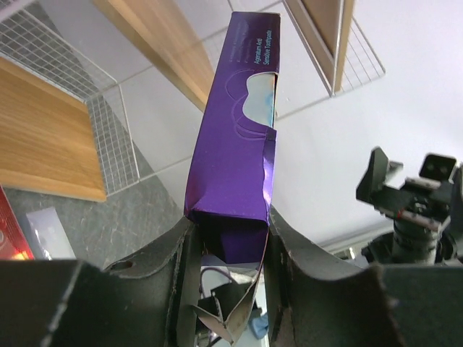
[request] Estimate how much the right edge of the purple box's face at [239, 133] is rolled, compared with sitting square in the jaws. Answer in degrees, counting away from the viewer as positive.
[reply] 2
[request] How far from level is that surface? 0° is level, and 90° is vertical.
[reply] 69 degrees.
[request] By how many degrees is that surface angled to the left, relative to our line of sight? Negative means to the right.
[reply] -3
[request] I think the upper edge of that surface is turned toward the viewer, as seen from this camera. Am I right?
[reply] No.
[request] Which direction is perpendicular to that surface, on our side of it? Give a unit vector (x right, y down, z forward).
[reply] (0.01, -0.58, -0.81)
